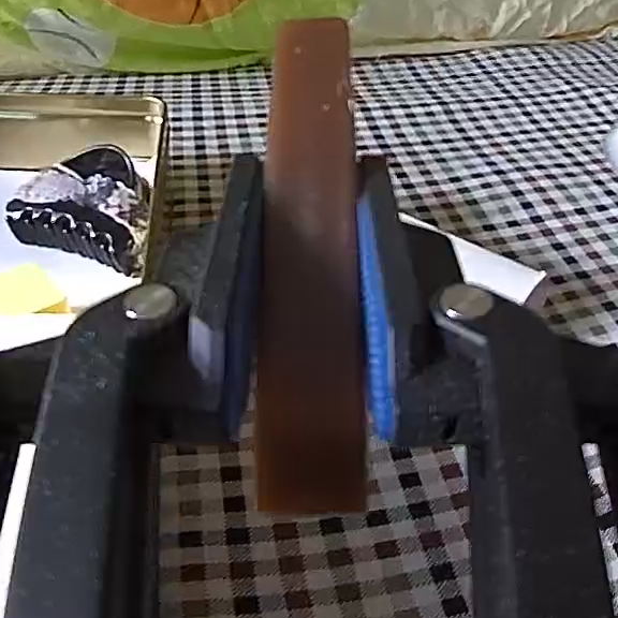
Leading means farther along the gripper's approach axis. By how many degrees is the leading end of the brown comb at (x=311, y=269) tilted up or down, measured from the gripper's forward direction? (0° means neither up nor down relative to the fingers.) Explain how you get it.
Ends: upper (x=313, y=19); lower (x=308, y=514)
Axis, lower to upper (right, down, forward): (0.01, -0.94, 0.33)
Fingers: (-0.01, -0.66, 0.75)
Result: 29° up
